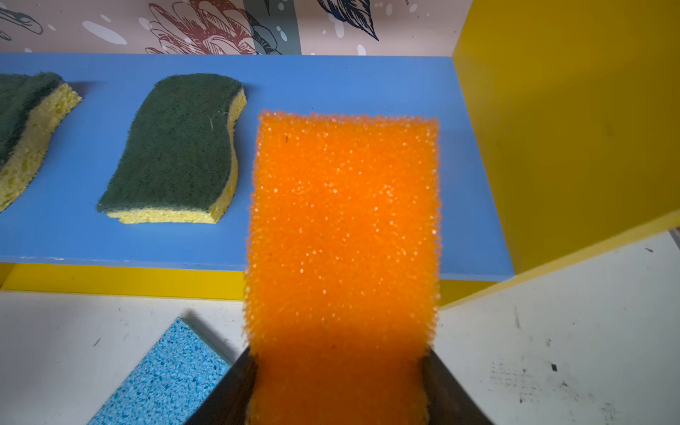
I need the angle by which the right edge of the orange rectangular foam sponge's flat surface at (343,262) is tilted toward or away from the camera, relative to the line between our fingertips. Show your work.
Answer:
Normal (right, down, forward): x=0.08, y=-0.11, z=-0.99
Line between the fingertips: x=1.00, y=0.00, z=0.01
Result: Away by 4 deg.
